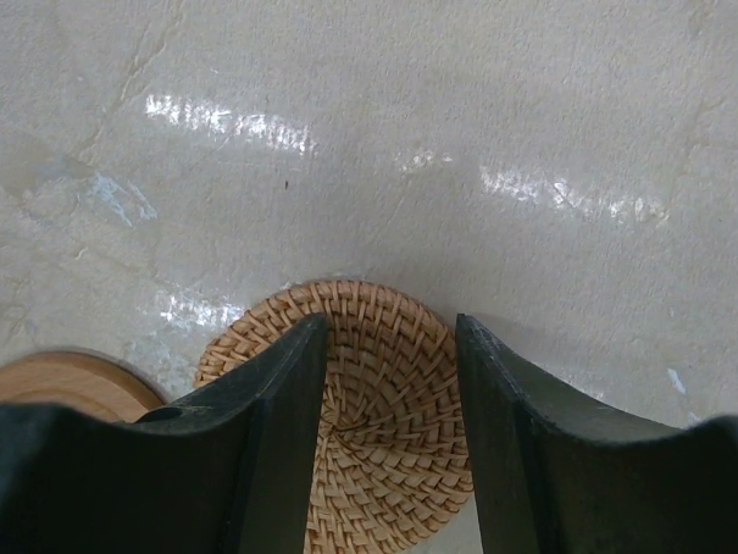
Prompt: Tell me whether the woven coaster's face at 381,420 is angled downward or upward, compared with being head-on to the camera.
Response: downward

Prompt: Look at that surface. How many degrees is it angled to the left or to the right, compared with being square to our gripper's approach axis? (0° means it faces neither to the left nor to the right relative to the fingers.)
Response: 5 degrees to the left

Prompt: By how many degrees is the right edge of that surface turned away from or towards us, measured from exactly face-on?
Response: 6 degrees towards us

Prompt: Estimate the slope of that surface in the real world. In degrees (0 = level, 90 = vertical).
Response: 1 degree

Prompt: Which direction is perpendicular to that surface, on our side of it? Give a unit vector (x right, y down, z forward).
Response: x=-0.12, y=0.15, z=-0.98

